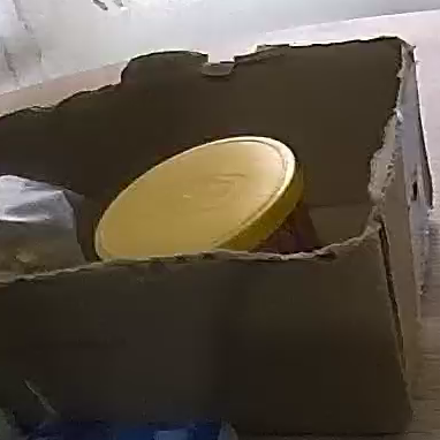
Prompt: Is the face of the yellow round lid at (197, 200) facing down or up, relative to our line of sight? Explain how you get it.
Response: Normal (right, down, forward): [-0.37, -0.78, -0.50]
Result: Up.

